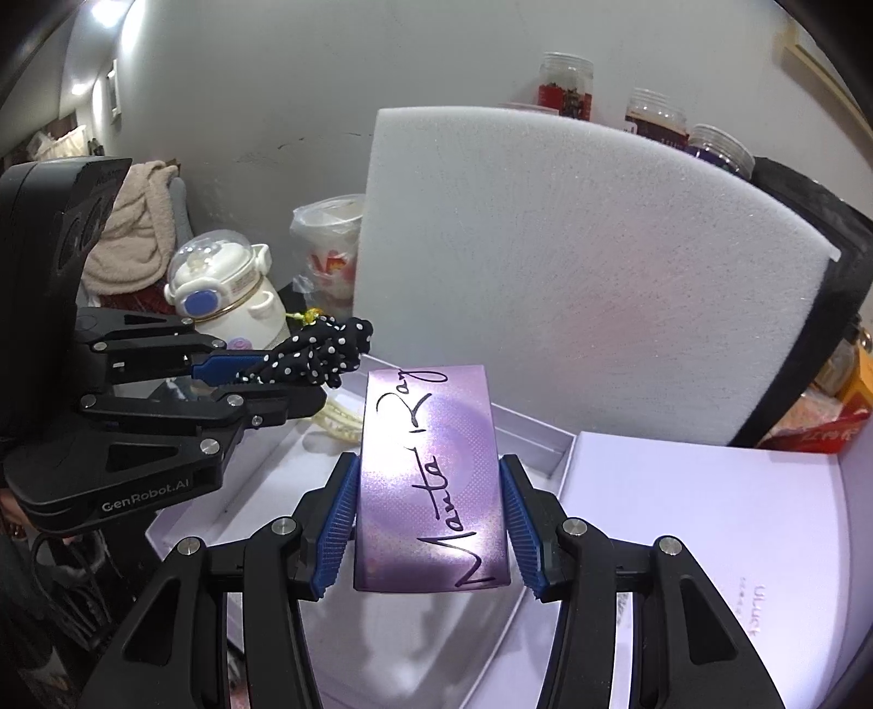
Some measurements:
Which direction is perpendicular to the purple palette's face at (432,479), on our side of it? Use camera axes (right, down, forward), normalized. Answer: x=-0.04, y=-0.65, z=-0.76
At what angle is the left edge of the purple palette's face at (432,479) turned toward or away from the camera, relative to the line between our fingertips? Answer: 3 deg away from the camera
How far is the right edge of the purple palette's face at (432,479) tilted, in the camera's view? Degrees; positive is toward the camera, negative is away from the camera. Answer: 3
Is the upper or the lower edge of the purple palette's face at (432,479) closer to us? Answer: the lower edge
